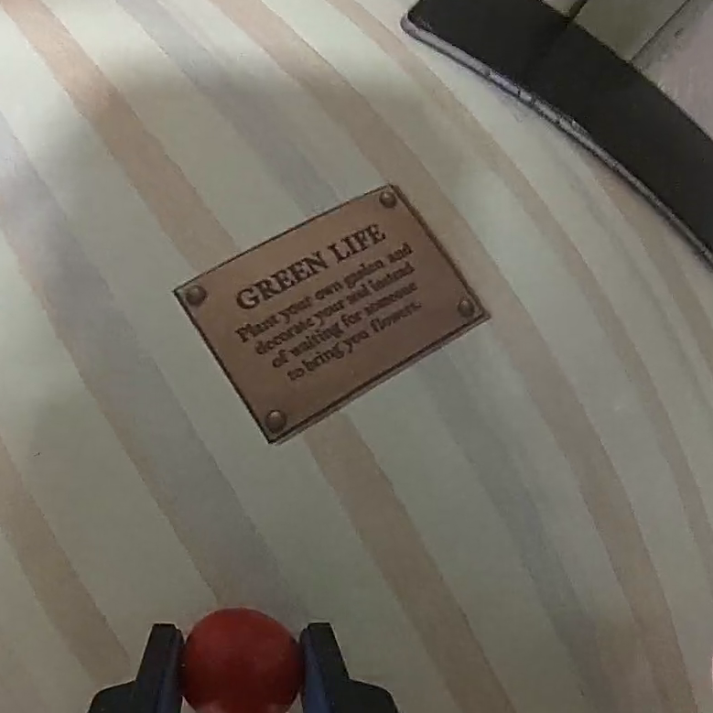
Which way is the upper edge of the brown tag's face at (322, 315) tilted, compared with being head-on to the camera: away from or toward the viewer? Away
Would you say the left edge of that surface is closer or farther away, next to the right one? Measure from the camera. Closer
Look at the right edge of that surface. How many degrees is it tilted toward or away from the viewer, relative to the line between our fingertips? Away by 1°
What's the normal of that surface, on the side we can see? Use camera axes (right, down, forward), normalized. [0.24, -0.24, -0.94]
